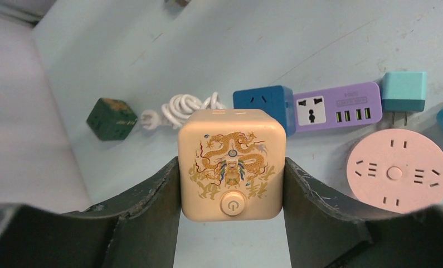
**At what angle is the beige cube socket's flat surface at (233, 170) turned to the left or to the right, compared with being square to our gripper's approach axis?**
To the right by 5°

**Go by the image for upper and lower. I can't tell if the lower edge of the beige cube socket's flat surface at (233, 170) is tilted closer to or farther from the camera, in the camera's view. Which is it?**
Farther from the camera

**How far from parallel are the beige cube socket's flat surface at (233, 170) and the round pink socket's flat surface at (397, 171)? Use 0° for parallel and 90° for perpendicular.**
28°

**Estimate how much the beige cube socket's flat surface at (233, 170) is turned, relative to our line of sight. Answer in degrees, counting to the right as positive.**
3

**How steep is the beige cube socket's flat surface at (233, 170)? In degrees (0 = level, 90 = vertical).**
29°

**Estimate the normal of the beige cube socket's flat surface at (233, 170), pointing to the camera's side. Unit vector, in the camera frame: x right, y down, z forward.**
(0.00, 0.20, -0.98)

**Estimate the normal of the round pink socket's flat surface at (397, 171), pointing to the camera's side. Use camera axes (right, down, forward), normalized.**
(-0.45, 0.02, -0.89)

